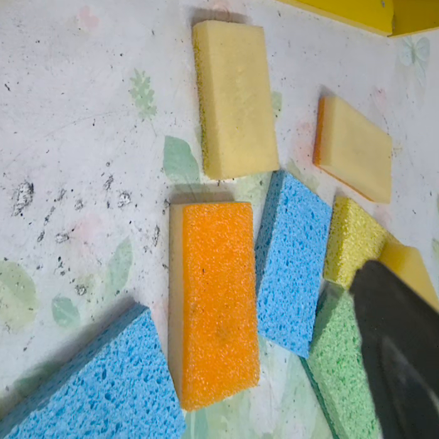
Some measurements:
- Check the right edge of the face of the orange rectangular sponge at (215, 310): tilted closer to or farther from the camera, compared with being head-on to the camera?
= farther from the camera
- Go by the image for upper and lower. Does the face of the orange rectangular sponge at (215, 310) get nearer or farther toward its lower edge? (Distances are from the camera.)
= farther
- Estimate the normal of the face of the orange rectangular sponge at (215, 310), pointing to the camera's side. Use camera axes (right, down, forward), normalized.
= [0.72, 0.07, -0.69]
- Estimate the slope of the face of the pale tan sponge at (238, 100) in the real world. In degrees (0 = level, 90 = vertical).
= 1°
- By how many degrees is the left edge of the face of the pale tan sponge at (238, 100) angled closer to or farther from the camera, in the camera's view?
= 48° closer to the camera
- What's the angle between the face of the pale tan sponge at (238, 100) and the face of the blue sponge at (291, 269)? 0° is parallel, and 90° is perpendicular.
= 1°
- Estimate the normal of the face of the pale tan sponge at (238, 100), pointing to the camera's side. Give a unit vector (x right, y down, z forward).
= [0.71, 0.08, -0.70]
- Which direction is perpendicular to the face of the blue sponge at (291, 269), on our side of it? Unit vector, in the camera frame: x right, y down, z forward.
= [0.71, 0.07, -0.70]
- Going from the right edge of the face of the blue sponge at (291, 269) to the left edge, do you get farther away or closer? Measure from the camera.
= closer
